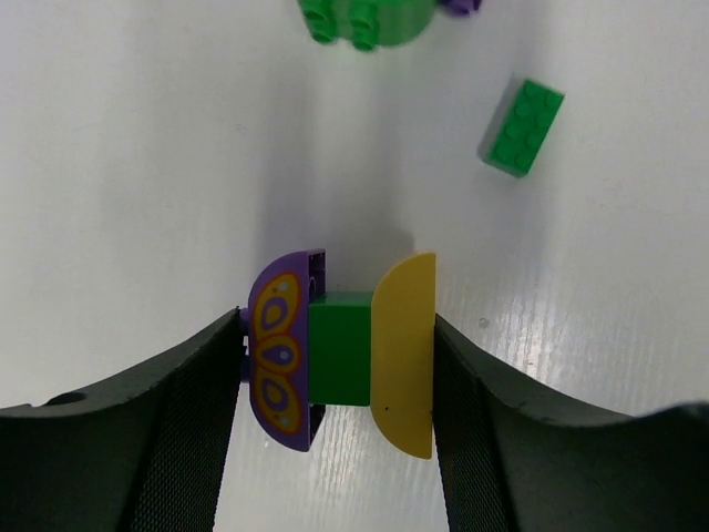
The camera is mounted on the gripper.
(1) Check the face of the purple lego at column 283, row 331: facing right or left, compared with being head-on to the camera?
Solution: left
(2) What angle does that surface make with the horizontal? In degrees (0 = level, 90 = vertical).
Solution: 7°
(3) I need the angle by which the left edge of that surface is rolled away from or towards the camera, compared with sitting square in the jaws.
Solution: away by 11°
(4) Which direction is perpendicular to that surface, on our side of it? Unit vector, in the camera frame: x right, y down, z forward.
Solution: (-0.19, 0.01, -0.98)
